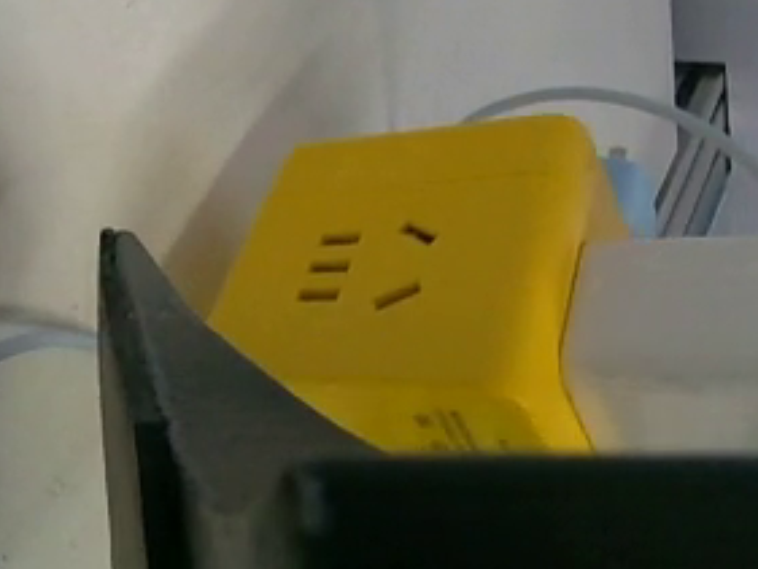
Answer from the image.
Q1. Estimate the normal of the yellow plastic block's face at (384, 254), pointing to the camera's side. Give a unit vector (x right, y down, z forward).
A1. x=-0.35, y=-0.65, z=-0.68

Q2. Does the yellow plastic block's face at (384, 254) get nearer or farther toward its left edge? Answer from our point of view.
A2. Farther

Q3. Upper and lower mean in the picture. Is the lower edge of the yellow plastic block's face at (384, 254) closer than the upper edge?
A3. Yes

